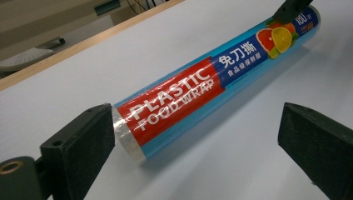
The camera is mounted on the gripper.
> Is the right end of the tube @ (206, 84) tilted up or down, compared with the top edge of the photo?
up
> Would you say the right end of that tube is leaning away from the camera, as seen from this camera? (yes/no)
yes
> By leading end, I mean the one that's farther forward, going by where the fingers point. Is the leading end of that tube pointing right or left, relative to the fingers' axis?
right
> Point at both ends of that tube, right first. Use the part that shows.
(317, 11) and (118, 142)
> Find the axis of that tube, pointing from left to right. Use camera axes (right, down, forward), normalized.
(0.79, -0.51, 0.33)
